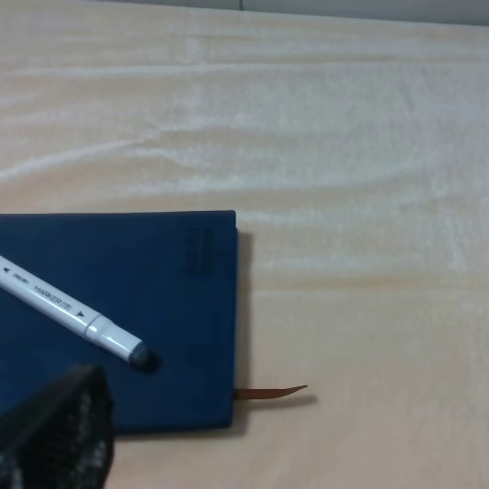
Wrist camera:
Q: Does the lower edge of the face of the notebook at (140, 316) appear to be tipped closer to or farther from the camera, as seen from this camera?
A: Closer.
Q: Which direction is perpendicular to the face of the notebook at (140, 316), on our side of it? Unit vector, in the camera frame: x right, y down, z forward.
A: [-0.04, -0.60, -0.80]
